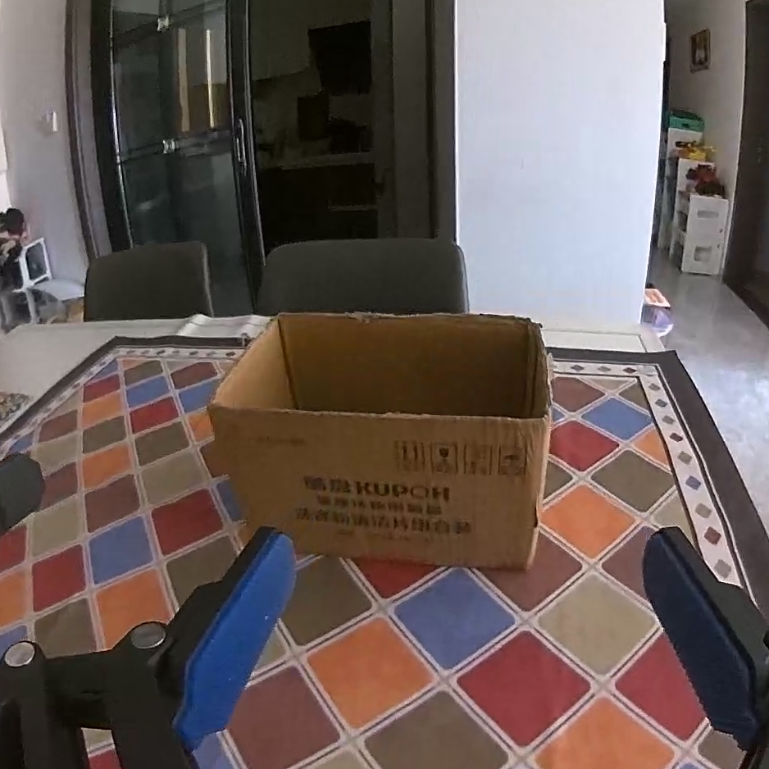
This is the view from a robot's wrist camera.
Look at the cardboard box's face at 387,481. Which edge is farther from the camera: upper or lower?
The lower edge.
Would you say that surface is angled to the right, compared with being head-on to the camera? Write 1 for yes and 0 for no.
0
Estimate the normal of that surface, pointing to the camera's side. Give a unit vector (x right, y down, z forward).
(-0.21, 0.55, -0.81)
